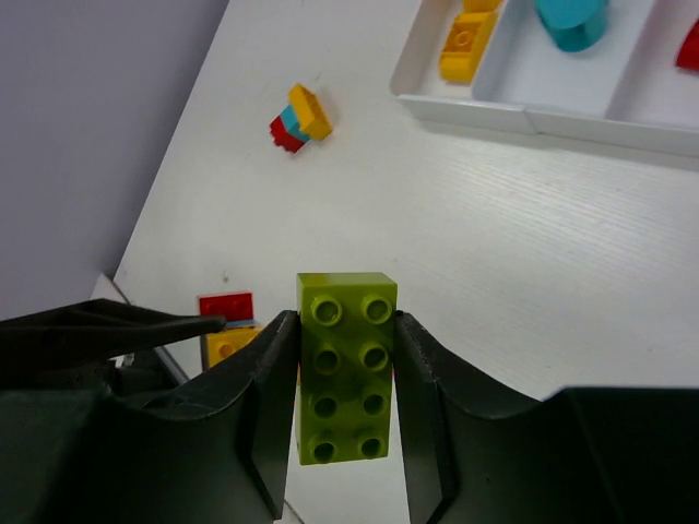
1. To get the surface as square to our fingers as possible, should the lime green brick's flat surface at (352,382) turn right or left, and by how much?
Turn it 11° left
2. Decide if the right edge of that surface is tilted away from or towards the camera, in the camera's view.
Away
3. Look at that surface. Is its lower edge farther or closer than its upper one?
Farther
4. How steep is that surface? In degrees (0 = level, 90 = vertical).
51°
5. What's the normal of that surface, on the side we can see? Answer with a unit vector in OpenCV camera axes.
x=0.14, y=0.23, z=-0.96
